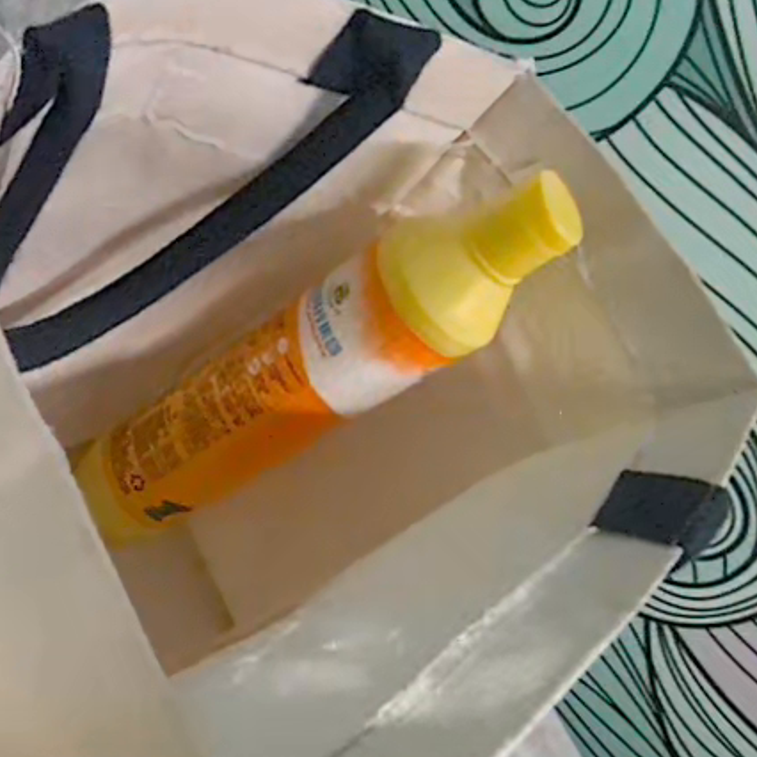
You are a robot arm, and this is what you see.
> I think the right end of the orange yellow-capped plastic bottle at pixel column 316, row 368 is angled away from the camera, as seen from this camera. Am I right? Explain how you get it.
Ends: right column 576, row 200; left column 91, row 514
Axis, left to right (right, down, forward): [0.78, -0.49, -0.39]
Result: No
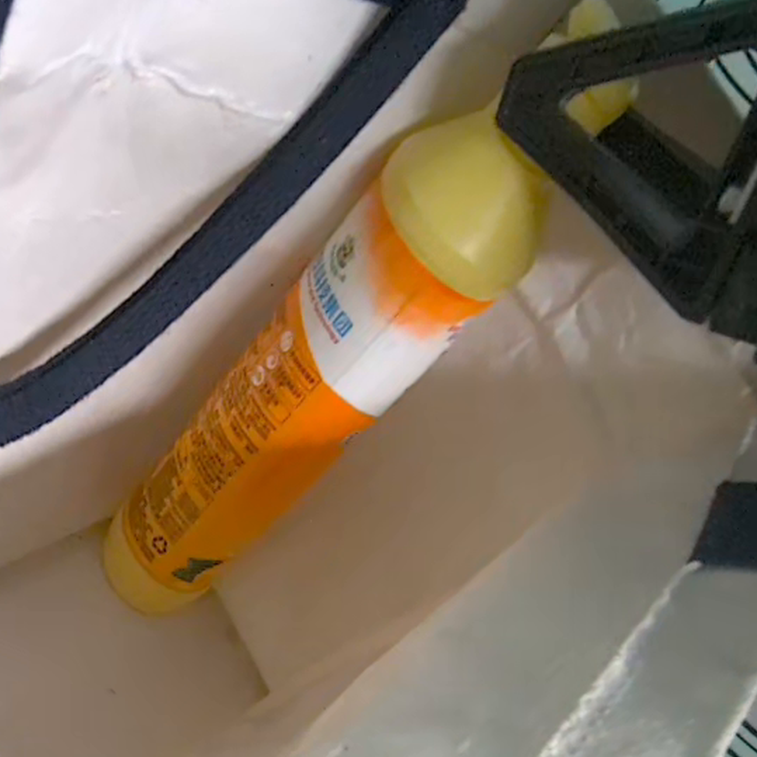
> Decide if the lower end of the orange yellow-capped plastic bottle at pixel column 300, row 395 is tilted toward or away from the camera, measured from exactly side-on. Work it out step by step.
Ends: lower column 124, row 599; upper column 525, row 135
Axis, upper to lower (right, down, forward): [-0.65, 0.65, 0.40]
Result: Away
